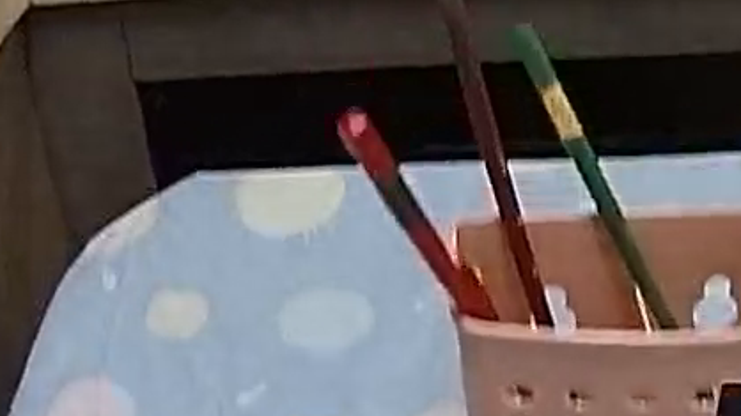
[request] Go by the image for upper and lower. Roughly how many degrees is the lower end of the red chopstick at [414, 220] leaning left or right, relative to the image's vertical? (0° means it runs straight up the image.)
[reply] 34 deg right
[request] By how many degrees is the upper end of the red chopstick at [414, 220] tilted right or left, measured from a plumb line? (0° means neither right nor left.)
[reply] 22 deg left
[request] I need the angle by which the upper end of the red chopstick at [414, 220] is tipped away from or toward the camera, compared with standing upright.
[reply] 8 deg toward the camera
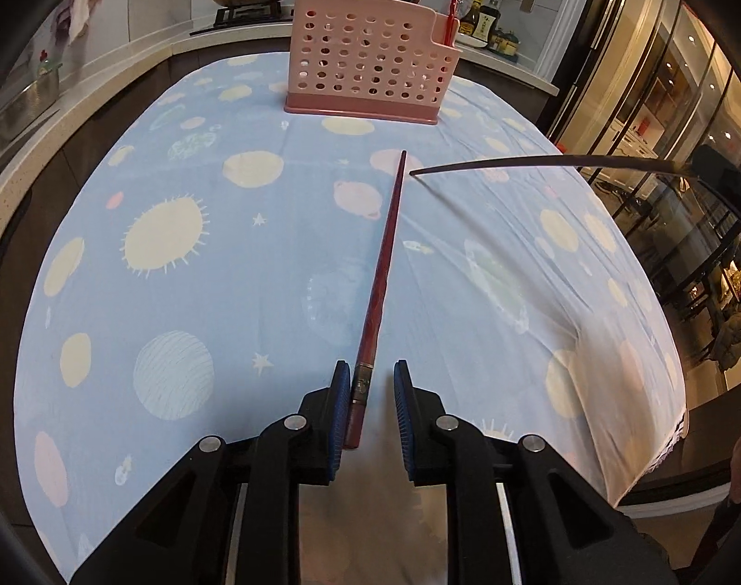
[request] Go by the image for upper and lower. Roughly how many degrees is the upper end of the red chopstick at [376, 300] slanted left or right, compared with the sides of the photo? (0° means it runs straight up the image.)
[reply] 10 deg right
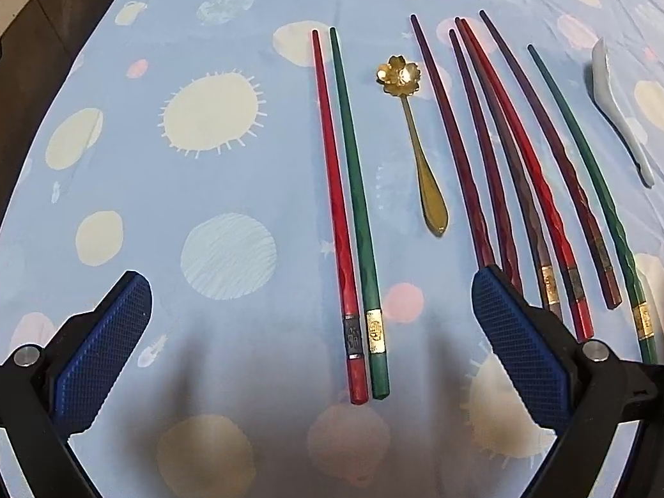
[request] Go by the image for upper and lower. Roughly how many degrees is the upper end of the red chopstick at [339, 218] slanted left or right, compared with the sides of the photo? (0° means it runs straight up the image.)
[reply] 7 deg left
